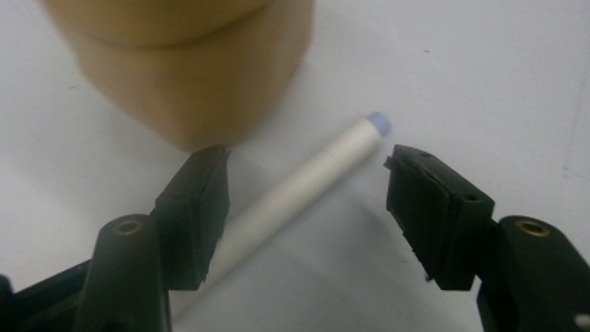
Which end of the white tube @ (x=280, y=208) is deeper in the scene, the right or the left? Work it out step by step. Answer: Ends: right (x=383, y=116); left (x=167, y=308)
Axis, left to right (right, down, forward): [0.72, -0.61, 0.33]
Result: Right
